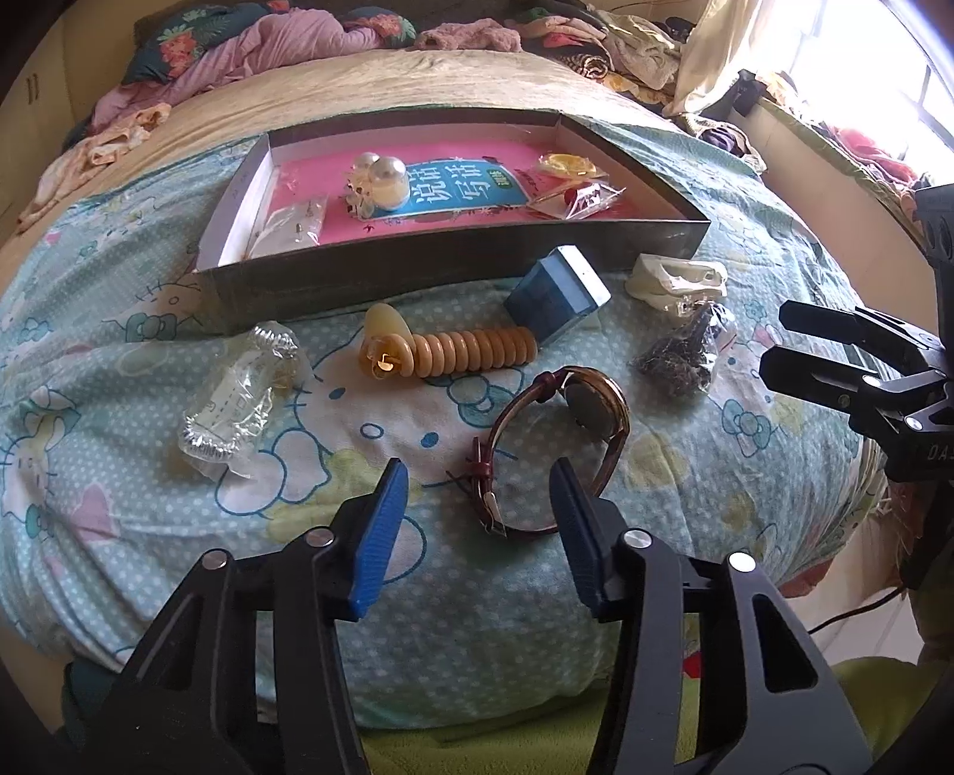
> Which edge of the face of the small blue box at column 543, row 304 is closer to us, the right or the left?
the right edge
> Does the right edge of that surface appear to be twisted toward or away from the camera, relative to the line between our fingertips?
toward the camera
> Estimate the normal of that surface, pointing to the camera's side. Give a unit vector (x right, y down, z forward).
(-0.75, 0.46, -0.48)
